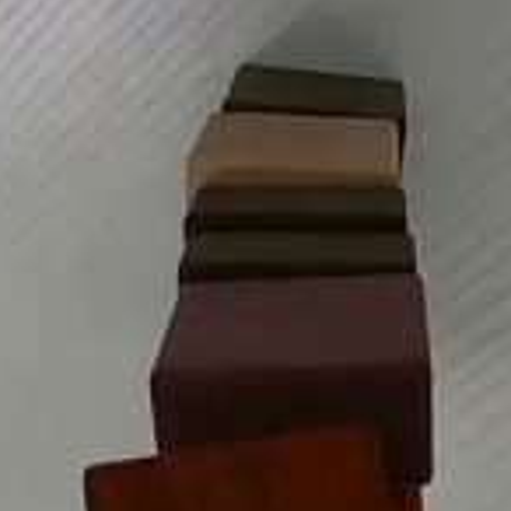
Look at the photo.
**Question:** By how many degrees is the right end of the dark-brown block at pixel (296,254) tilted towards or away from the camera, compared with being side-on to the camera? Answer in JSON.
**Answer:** {"direction": "towards", "degrees": 3}

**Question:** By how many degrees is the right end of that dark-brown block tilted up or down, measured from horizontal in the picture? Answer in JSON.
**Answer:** {"direction": "up", "degrees": 3}

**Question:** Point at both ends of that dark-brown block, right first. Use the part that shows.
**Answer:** (414,249) and (178,259)

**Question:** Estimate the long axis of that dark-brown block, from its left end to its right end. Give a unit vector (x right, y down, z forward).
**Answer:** [0.99, -0.05, -0.09]

